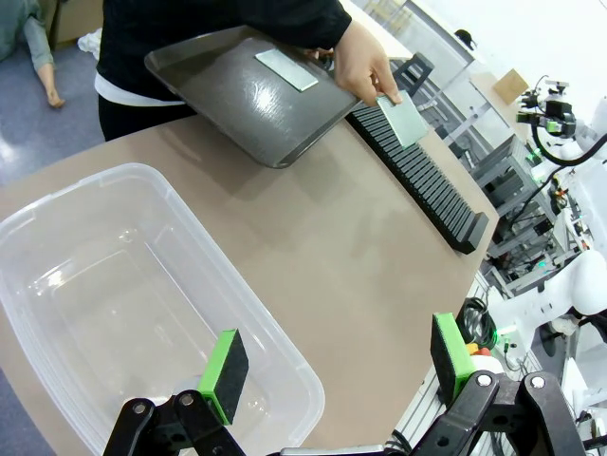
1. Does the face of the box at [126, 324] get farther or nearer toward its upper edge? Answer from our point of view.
farther
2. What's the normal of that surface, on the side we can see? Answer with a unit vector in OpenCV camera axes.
[0.49, -0.48, -0.73]
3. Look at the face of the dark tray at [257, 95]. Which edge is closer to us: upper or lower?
lower
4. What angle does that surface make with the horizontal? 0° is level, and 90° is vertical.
2 deg
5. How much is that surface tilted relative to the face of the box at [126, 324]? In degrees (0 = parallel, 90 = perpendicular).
2 deg
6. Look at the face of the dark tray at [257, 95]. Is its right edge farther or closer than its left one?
farther
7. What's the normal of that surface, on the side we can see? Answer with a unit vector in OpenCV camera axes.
[0.48, -0.46, -0.75]
